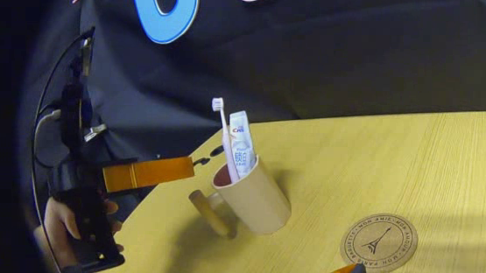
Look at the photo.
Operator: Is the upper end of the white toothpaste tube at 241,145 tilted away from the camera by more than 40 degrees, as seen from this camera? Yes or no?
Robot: no
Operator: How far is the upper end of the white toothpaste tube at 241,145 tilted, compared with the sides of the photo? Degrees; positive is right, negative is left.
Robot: -7
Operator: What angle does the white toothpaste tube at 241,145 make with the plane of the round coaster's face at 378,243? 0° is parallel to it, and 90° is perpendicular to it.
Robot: 47 degrees
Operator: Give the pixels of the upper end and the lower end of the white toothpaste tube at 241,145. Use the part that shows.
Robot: 238,112 and 246,178
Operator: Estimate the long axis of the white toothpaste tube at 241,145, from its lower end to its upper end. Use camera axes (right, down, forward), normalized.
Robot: x=-0.11, y=-0.94, z=0.32
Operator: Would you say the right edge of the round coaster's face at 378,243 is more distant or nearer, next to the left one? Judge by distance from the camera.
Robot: nearer
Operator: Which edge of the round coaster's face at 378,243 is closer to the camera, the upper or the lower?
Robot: lower
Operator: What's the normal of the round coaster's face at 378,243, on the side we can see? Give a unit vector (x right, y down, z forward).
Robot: x=-0.49, y=-0.83, z=-0.28
